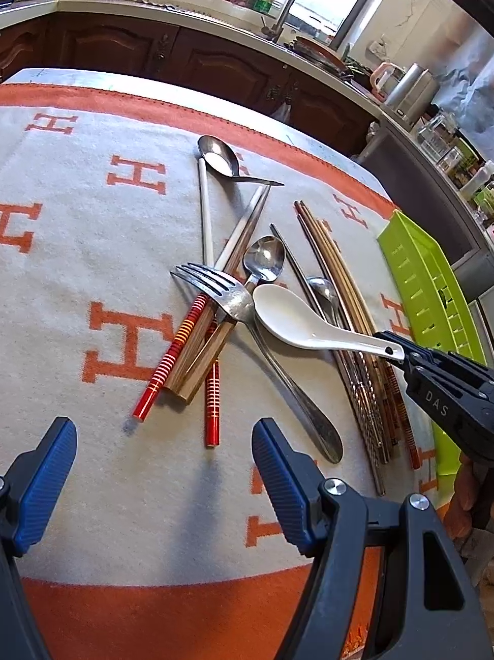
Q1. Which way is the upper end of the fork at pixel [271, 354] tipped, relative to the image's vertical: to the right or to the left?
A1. To the left.

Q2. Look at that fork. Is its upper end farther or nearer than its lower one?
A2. Nearer.

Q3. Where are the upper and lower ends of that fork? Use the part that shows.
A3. [194, 252] and [339, 461]

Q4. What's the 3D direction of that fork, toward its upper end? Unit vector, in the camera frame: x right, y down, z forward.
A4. x=-0.59, y=-0.80, z=-0.09

